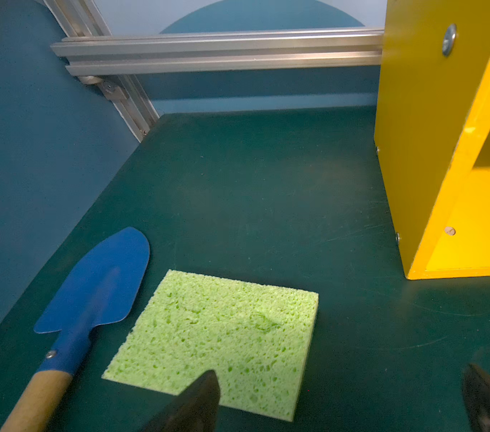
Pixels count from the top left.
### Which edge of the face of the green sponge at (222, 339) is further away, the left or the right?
The left edge.

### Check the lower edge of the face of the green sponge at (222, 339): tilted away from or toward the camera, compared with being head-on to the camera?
Toward the camera.

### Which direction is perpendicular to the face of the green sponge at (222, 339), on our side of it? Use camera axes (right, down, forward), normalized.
[-0.28, -0.65, -0.70]

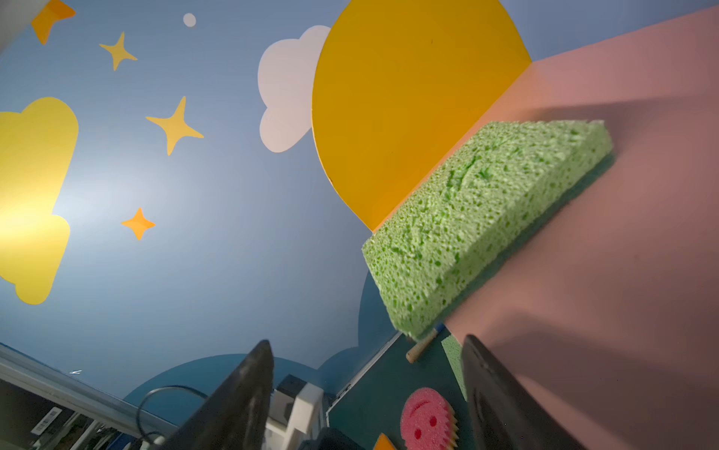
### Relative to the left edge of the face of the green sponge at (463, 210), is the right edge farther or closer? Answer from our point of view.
Closer.

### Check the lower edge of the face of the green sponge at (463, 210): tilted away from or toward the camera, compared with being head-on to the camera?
Toward the camera.

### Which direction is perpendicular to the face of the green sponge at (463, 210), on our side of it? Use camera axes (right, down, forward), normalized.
[-0.66, -0.61, -0.43]

